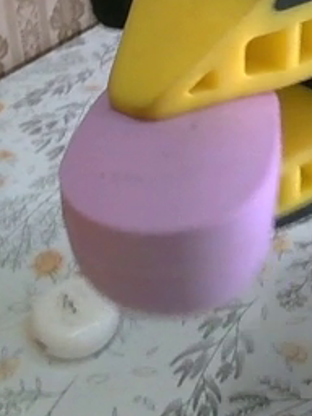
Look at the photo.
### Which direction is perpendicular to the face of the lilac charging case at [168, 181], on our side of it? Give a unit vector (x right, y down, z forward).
(-0.07, -0.68, -0.73)

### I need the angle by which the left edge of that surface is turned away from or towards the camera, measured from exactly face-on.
away by 4 deg

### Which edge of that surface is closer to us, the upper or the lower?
lower

